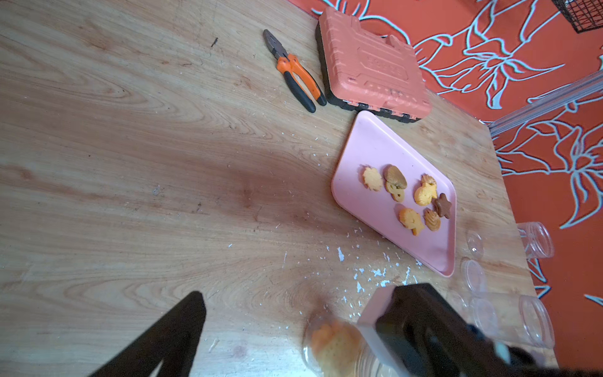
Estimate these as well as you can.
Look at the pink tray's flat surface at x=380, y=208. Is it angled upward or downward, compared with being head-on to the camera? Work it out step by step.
Normal (right, down, forward): [0.42, -0.29, -0.86]
Result: upward

